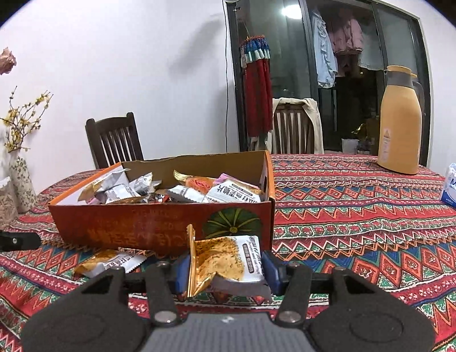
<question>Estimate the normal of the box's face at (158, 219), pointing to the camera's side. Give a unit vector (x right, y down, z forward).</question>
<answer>[-0.13, 0.37, -0.92]</answer>
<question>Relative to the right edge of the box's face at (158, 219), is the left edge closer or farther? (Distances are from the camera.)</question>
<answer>Farther.</answer>
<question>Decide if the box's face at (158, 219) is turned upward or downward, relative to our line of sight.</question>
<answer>Down.</answer>
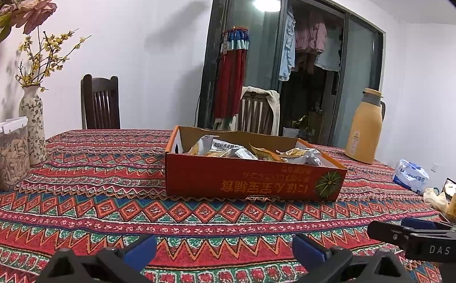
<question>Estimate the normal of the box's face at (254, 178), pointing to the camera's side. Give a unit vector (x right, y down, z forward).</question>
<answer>[0.14, 0.32, -0.94]</answer>
